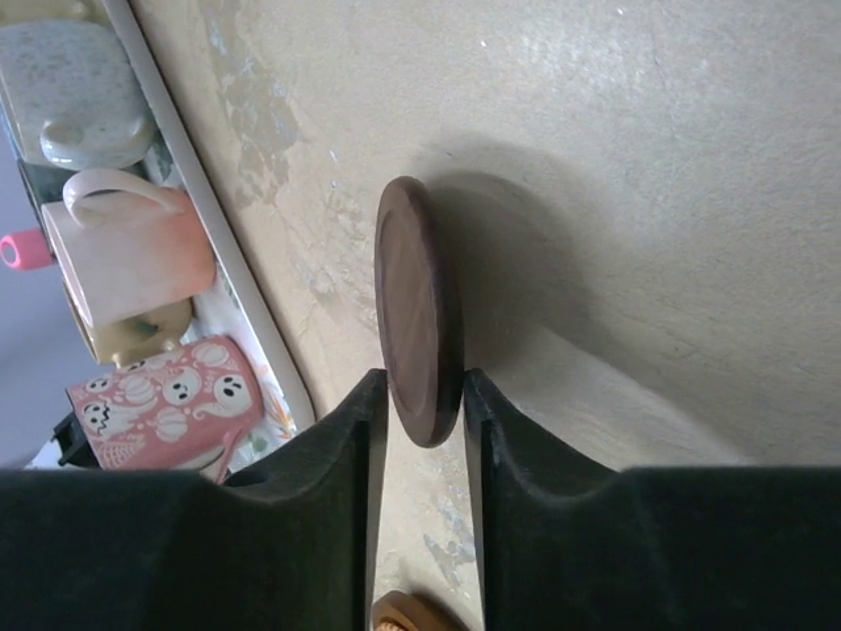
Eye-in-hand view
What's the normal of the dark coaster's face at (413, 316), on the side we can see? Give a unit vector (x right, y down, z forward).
[-0.94, 0.09, -0.33]
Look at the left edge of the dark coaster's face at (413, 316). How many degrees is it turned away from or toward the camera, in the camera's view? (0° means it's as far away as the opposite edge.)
away from the camera by 72 deg
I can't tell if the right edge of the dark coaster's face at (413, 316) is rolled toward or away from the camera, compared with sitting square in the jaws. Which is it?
toward the camera
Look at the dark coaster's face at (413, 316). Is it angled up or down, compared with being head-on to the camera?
down
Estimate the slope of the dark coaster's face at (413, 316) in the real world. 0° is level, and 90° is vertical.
21 deg
